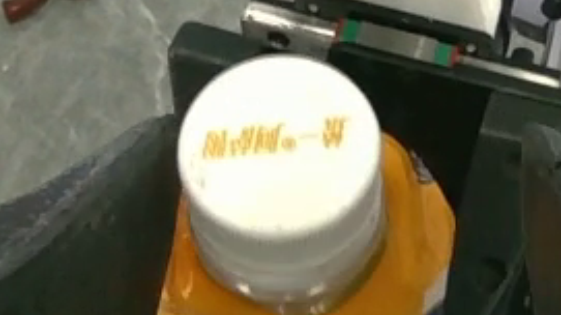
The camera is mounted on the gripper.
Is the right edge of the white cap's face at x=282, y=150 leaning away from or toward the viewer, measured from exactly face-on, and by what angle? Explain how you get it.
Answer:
Normal (right, down, forward): x=-0.04, y=-0.36, z=-0.93
Result: toward by 3 degrees
